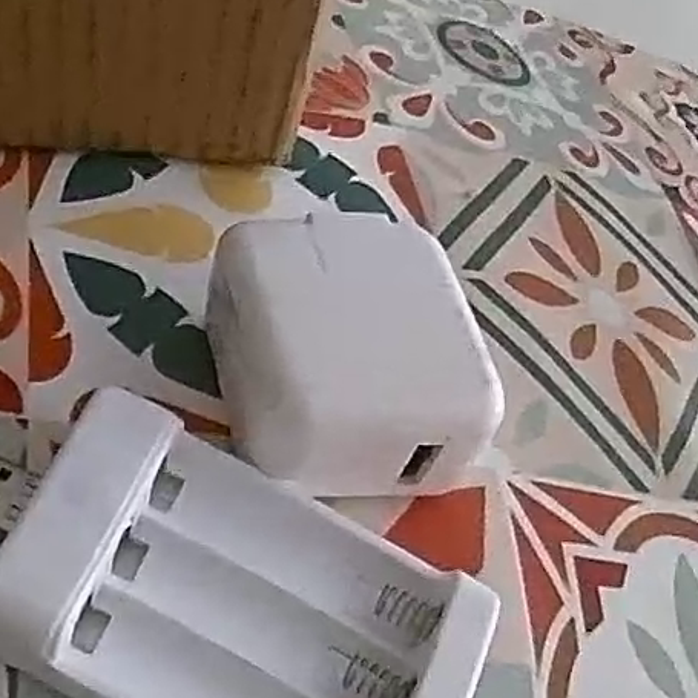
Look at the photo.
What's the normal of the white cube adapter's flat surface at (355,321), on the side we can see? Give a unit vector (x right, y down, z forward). (0.28, -0.59, -0.75)
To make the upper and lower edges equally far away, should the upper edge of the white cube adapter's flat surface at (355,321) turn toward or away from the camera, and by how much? turn it toward the camera by 40 degrees
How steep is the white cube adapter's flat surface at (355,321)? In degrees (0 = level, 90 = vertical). 2 degrees
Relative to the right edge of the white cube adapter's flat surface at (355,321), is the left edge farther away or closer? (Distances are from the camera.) closer
